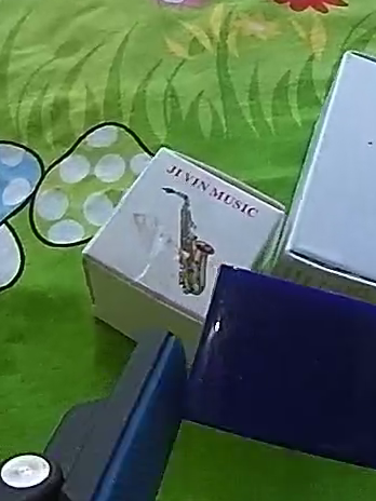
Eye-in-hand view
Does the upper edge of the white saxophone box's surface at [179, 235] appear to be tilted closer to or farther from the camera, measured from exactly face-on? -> farther from the camera
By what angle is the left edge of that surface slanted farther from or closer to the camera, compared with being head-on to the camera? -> 3° closer to the camera
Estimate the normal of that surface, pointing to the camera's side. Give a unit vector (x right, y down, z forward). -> [0.06, -0.44, -0.89]
